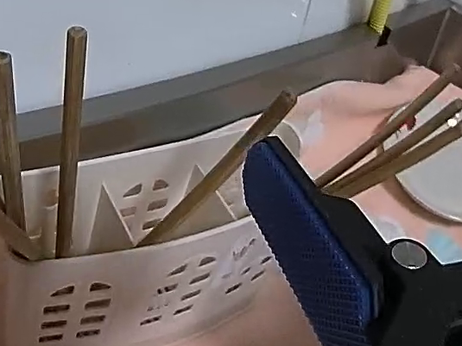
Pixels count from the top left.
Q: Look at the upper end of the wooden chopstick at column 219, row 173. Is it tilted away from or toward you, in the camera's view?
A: toward
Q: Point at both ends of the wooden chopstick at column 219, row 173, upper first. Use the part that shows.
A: column 291, row 92 and column 141, row 250
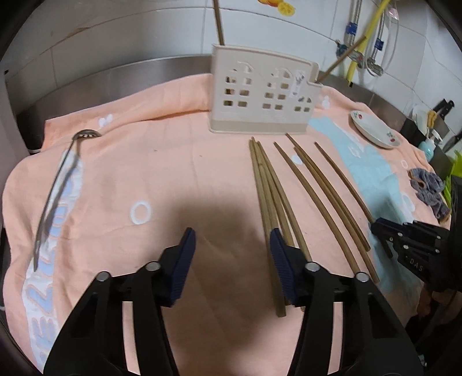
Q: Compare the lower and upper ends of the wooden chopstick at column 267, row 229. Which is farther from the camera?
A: upper
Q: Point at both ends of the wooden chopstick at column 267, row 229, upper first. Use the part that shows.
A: column 250, row 139 and column 278, row 317
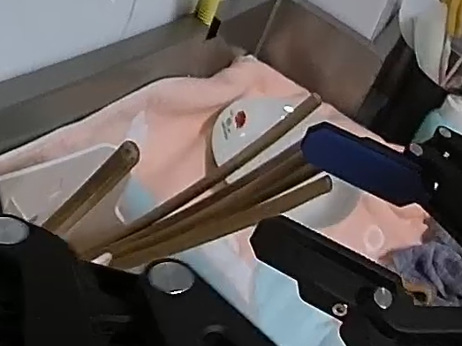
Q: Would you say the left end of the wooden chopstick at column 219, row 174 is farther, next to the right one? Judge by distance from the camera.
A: yes
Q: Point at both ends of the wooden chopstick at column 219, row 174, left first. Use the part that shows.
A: column 111, row 240 and column 320, row 98
